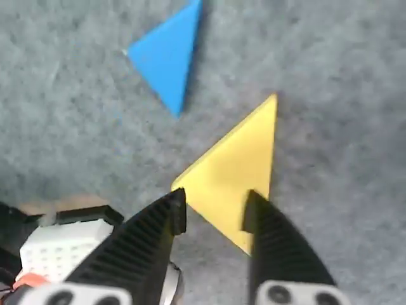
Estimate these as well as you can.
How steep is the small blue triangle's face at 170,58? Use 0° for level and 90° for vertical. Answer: 1 deg
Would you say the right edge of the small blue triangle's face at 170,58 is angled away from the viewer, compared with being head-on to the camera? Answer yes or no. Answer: No
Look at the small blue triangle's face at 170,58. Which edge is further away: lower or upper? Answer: The lower edge
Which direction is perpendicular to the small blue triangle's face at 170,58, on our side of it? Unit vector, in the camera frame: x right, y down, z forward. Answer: [-0.10, 0.52, -0.85]
